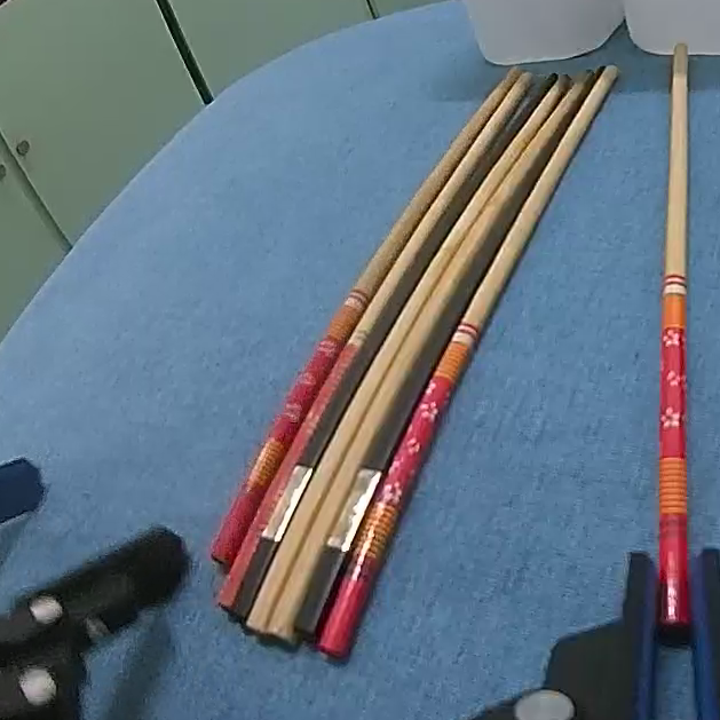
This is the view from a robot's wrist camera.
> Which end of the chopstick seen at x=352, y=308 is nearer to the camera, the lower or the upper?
The lower end.
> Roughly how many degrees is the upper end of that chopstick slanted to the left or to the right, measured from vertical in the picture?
To the right by 31°.
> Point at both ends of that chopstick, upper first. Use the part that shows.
x=517, y=71 and x=219, y=564
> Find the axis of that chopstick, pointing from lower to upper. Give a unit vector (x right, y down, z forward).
x=0.42, y=-0.75, z=0.52
